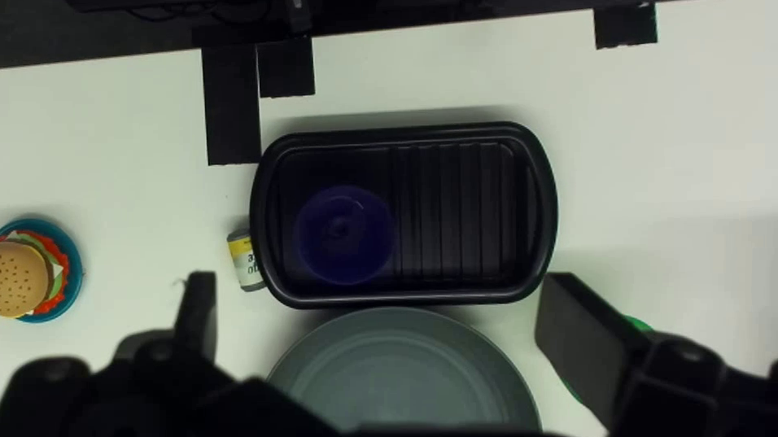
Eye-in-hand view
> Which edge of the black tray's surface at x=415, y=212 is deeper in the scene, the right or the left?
Right
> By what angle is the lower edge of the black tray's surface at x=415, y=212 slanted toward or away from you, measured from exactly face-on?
6 deg away
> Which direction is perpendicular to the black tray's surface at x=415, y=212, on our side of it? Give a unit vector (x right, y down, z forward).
[0.11, 0.12, -0.99]
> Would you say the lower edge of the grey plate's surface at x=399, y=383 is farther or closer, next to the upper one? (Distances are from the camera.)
Farther
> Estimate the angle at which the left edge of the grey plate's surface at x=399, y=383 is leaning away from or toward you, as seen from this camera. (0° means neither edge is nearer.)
7 deg toward
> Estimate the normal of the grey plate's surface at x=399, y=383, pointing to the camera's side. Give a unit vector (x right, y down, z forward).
[0.11, 0.13, -0.99]
